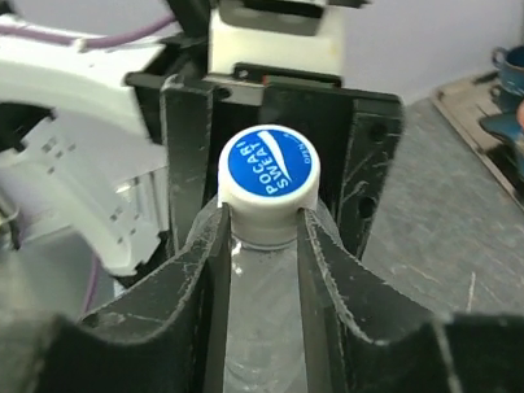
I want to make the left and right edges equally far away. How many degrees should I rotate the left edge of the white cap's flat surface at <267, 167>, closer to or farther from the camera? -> 0 deg
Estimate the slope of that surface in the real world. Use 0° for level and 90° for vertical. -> 23 deg
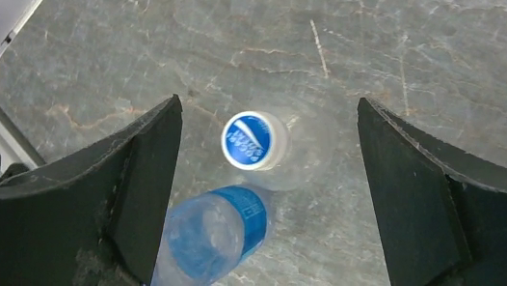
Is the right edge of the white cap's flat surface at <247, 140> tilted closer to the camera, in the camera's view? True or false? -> true
